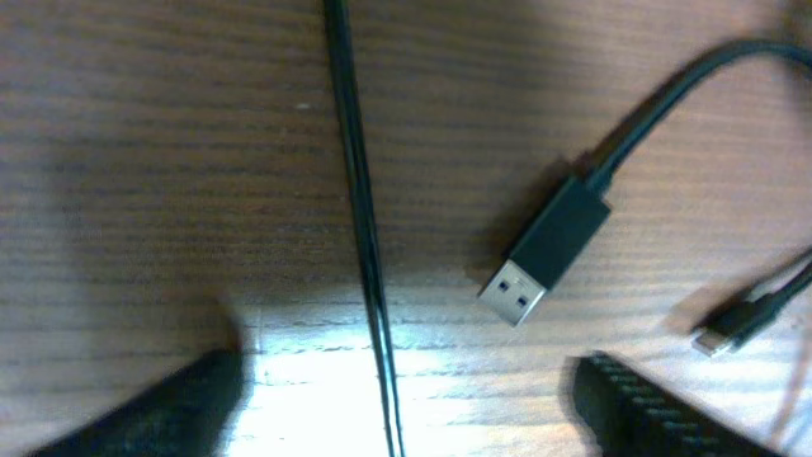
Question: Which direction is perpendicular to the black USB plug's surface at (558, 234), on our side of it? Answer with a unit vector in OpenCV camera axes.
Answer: x=0.09, y=-0.06, z=-0.99

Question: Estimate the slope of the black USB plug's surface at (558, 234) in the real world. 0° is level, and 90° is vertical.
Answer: 19°

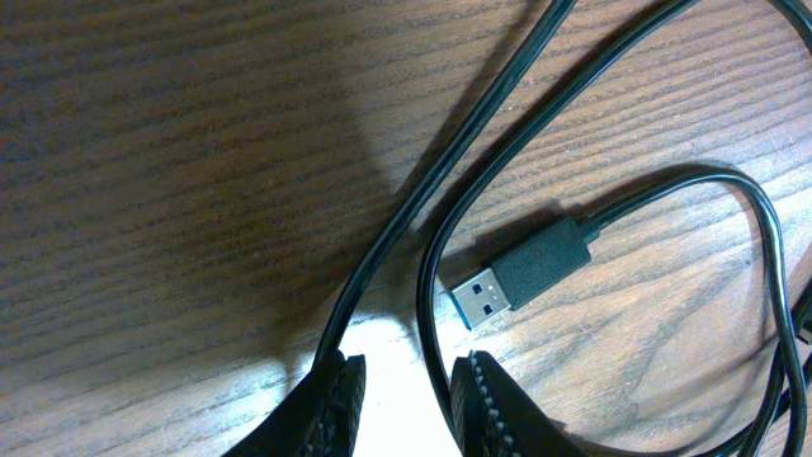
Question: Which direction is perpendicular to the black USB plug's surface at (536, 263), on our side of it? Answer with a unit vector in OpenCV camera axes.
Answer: x=0.21, y=0.05, z=-0.98

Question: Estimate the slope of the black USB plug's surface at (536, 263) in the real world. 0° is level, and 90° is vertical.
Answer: 13°

